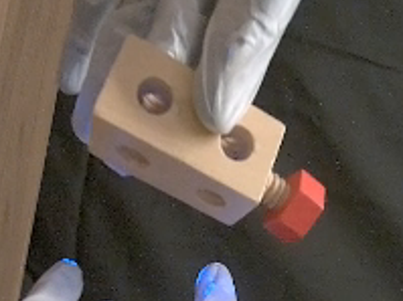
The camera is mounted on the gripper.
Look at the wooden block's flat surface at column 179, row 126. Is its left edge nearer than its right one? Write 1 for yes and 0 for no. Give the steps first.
Normal (right, down, forward): [0.22, -0.36, -0.91]
Result: 1
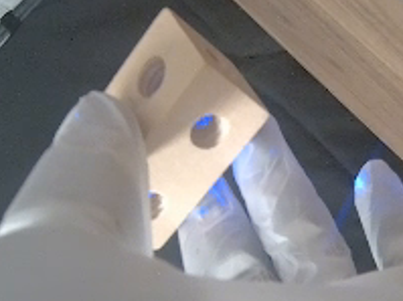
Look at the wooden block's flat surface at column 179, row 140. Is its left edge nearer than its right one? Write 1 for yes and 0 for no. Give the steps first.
Normal (right, down, forward): [0.17, 0.43, -0.89]
Result: 1
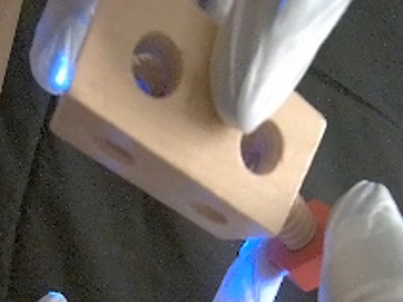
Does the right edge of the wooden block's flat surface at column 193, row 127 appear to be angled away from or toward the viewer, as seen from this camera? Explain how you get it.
Normal (right, down, forward): [0.33, -0.25, -0.91]
Result: away
